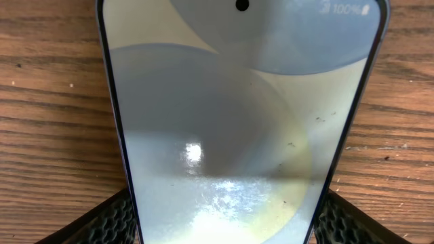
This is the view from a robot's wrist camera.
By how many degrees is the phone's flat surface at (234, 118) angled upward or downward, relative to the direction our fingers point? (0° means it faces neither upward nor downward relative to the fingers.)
0 deg.
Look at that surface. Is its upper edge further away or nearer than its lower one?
Nearer.
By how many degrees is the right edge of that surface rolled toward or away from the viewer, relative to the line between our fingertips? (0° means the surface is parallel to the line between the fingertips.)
Toward the viewer by 2 deg.
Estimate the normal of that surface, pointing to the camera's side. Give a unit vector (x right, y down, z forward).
[-0.03, 0.44, -0.90]
